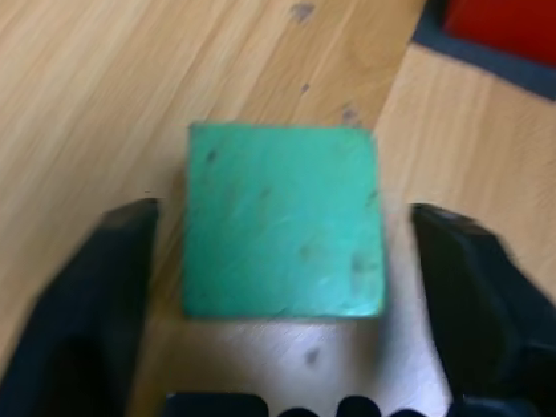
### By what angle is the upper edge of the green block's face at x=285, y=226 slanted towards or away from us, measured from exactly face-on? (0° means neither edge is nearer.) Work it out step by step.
Normal (right, down, forward): [0.06, -0.27, -0.96]
Result: 14 degrees away

